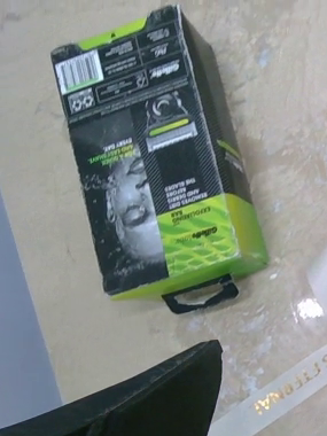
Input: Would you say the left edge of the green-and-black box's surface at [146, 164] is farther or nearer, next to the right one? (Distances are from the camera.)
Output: Farther.
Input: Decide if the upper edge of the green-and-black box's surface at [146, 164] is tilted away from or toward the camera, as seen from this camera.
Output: Away.
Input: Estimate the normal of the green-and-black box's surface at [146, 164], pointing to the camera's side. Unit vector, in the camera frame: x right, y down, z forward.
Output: [-0.53, -0.17, -0.83]
